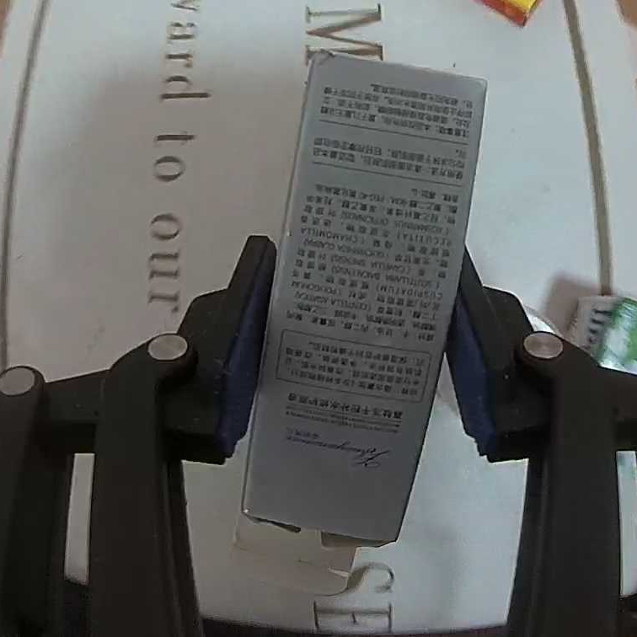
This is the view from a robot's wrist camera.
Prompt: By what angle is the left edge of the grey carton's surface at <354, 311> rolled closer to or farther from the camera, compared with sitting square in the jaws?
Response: 7° farther

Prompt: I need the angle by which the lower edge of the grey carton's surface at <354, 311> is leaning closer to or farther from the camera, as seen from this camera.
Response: 16° farther

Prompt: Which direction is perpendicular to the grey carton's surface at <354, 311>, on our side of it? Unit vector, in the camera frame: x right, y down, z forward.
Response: x=-0.17, y=0.29, z=-0.94

